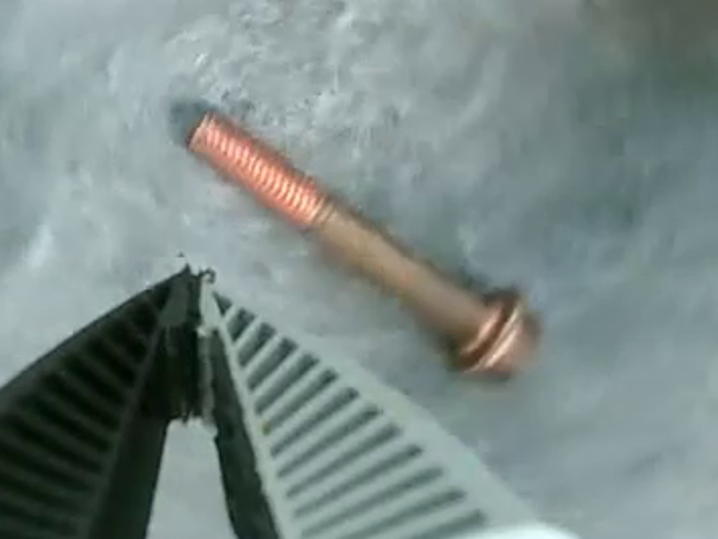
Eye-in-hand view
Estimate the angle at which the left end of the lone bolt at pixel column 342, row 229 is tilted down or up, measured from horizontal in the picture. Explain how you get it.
Ends: left column 172, row 106; right column 524, row 361
Result: up by 36 degrees
